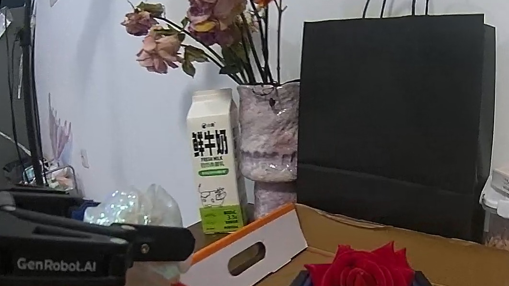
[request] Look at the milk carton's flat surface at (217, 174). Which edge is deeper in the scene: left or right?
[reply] the left edge
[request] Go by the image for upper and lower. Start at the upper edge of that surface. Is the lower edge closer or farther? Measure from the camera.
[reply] farther
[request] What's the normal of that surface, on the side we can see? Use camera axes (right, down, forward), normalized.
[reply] [-0.15, 0.18, -0.97]
